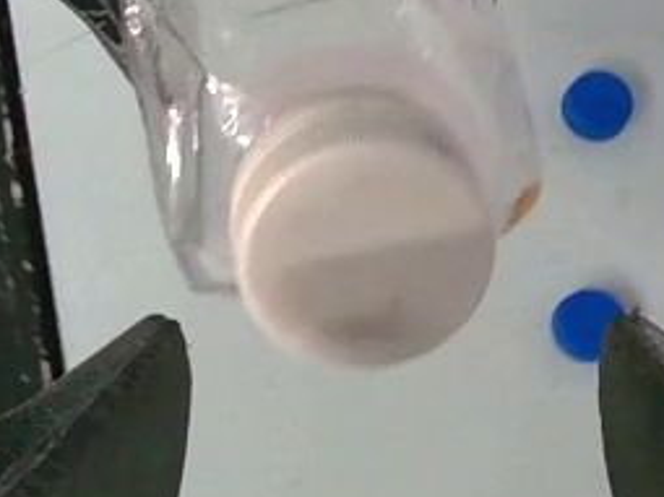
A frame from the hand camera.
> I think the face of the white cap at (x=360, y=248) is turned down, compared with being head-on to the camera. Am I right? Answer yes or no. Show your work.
Normal (right, down, forward): [0.11, 0.45, -0.89]
Result: Yes.
